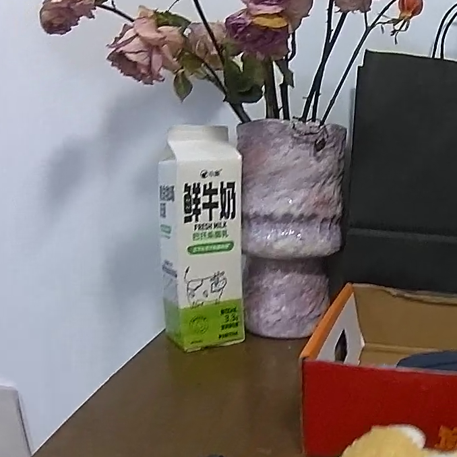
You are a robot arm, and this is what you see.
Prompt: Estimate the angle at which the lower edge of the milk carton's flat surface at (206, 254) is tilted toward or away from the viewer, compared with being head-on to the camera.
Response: Away by 8°.

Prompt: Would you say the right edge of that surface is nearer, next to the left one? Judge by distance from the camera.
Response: No.

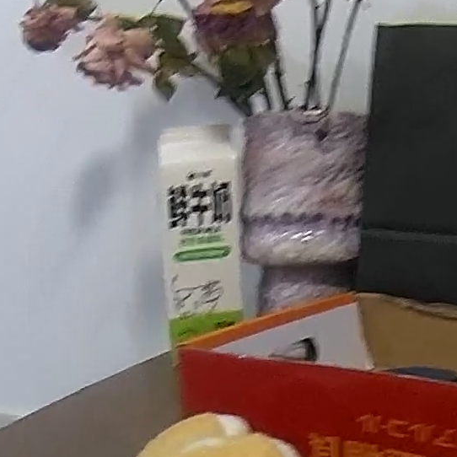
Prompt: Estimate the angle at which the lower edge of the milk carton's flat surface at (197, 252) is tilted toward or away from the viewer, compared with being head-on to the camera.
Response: Away by 3°.

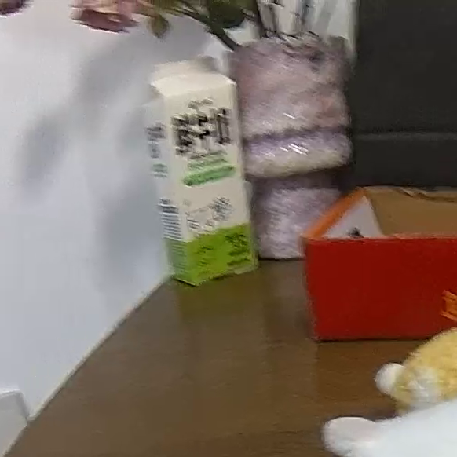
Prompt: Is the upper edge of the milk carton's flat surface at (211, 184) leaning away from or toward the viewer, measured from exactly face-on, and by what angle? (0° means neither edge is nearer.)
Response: Toward by 1°.

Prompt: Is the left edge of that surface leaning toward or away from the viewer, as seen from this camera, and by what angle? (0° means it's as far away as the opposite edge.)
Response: Toward by 20°.

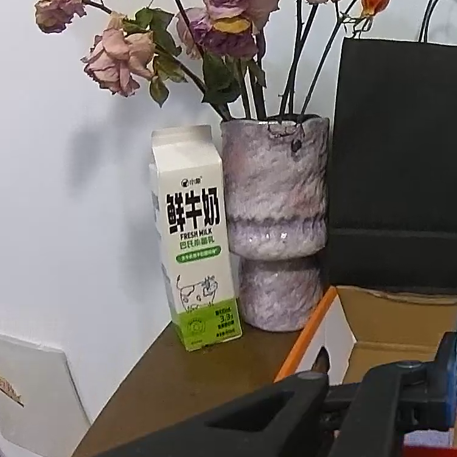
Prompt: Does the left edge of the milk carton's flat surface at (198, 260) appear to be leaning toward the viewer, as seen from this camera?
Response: Yes.

